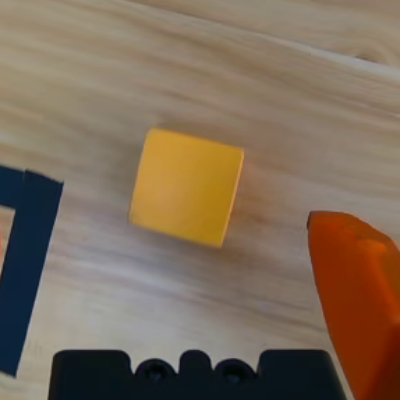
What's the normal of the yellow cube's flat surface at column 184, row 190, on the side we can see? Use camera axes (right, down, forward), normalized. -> x=-0.02, y=0.10, z=-0.99
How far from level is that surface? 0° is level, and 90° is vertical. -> 1°
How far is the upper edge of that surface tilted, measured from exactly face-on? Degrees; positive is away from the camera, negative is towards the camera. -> -5
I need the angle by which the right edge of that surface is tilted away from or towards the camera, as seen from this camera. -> 3° towards
